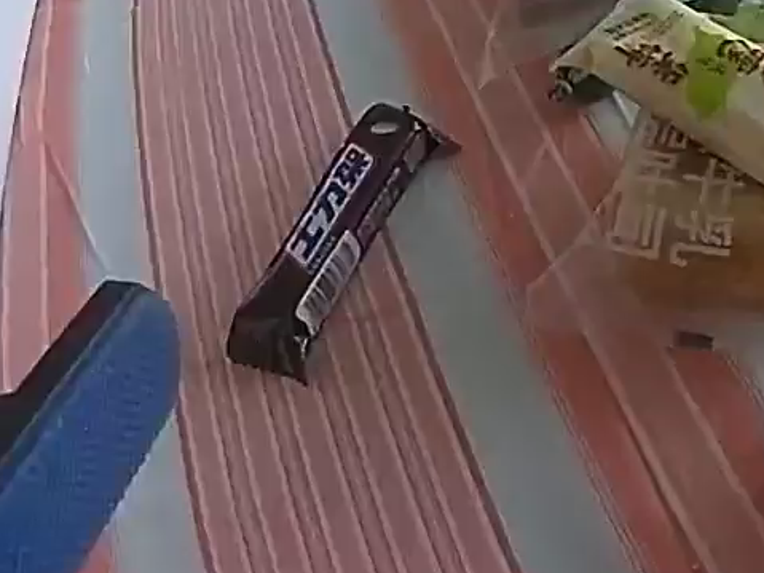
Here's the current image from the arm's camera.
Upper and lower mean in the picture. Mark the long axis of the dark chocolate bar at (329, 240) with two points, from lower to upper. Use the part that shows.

(251, 375) and (409, 106)

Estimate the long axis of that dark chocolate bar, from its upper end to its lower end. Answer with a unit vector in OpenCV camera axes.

x=-0.45, y=0.82, z=-0.36

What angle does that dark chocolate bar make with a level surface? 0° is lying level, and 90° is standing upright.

2 degrees

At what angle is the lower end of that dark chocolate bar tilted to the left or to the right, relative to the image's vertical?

31 degrees to the left

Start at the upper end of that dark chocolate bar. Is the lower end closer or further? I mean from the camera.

closer

